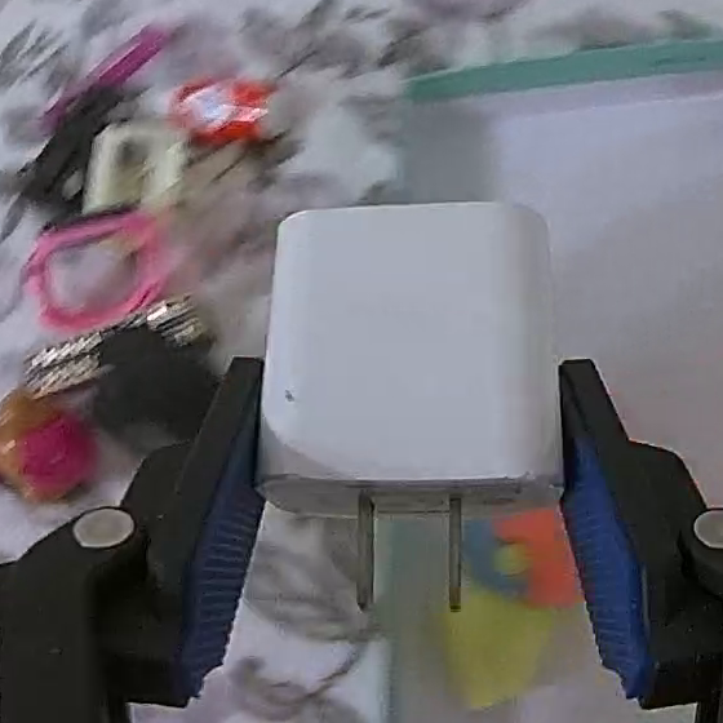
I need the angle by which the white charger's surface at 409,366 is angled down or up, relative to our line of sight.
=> 11° up
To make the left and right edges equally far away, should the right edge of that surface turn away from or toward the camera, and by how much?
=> turn it 2° away from the camera
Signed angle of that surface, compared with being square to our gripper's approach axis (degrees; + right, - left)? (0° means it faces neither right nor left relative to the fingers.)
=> -3
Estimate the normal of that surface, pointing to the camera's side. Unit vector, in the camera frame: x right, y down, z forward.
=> (-0.09, -0.19, -0.98)
